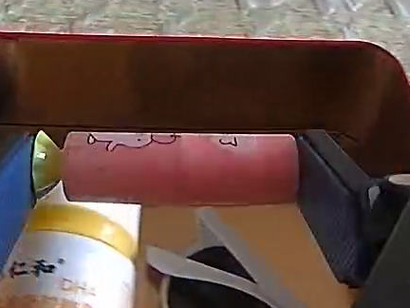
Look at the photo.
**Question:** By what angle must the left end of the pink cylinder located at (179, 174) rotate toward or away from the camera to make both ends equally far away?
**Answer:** Turn it toward the camera by 4°

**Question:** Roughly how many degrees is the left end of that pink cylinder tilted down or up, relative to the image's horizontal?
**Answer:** Up by 3°

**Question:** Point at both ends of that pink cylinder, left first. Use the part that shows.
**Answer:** (62, 166) and (297, 179)

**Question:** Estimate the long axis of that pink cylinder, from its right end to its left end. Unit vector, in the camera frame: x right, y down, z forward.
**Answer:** [-1.00, -0.05, 0.04]

